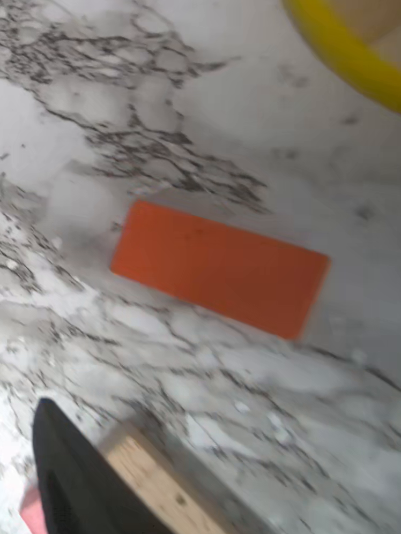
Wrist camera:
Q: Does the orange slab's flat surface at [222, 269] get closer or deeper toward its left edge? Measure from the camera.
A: closer
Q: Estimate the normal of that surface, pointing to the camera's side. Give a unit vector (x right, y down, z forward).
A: [0.23, 0.05, -0.97]
